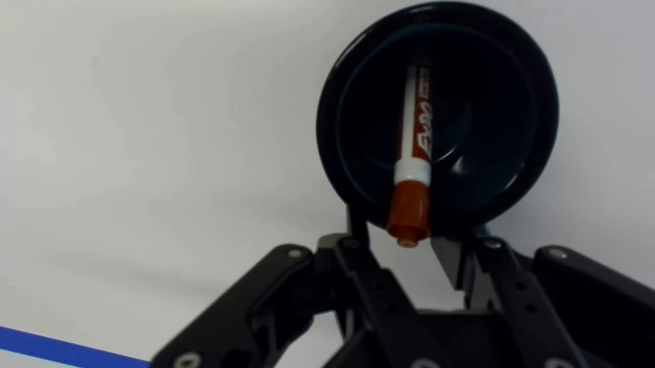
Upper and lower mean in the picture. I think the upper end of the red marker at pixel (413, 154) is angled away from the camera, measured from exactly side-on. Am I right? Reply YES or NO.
YES
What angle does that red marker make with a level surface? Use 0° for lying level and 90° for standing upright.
45 degrees
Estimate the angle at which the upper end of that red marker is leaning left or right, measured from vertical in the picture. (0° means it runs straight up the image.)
Right by 4 degrees
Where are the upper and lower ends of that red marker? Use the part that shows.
(421, 56) and (406, 247)
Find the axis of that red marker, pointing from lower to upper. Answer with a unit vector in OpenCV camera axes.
(0.17, -0.86, 0.48)
